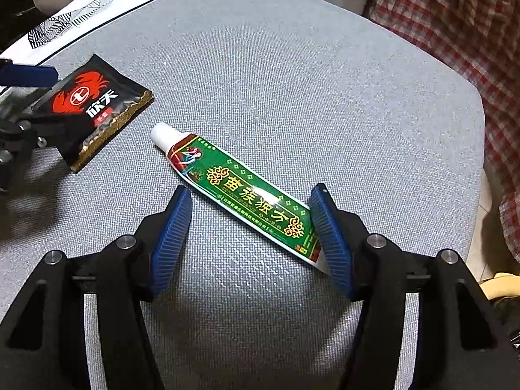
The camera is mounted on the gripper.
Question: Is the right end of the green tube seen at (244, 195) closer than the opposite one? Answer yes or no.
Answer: yes

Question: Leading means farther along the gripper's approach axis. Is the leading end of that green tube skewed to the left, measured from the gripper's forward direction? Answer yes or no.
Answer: yes

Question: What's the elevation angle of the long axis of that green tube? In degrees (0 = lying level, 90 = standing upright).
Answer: 3°

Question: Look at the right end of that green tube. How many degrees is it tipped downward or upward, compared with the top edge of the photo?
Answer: 37° down

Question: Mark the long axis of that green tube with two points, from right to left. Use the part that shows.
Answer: (336, 260) and (156, 124)

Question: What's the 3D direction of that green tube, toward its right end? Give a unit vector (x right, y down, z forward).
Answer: (0.80, 0.59, -0.13)

